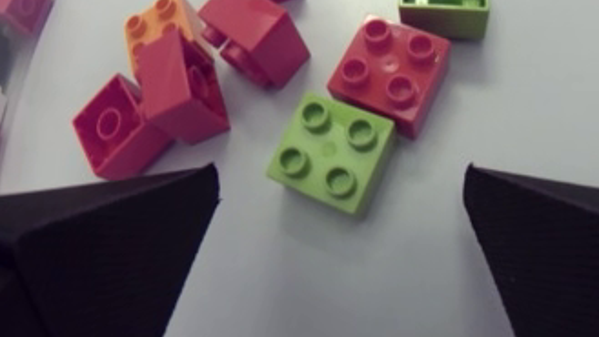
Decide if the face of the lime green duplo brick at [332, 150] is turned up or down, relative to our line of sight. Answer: Up
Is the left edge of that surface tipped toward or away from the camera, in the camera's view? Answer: Away from the camera
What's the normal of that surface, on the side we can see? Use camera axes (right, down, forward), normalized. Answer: x=-0.30, y=-0.24, z=-0.92
